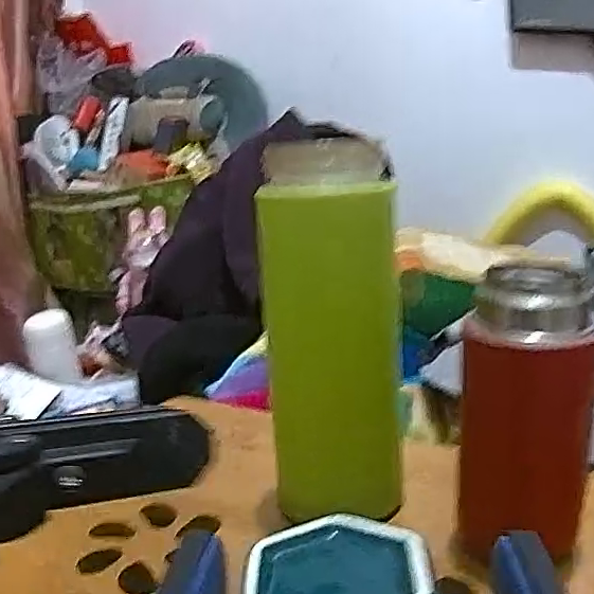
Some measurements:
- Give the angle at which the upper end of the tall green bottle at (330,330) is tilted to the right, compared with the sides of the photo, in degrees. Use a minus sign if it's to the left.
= -4
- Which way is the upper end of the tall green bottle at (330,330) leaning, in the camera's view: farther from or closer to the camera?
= Closer to the camera
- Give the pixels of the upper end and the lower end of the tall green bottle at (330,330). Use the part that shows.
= (316,140) and (345,521)
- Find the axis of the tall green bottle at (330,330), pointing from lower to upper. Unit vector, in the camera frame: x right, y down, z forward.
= x=-0.09, y=-0.97, z=-0.23
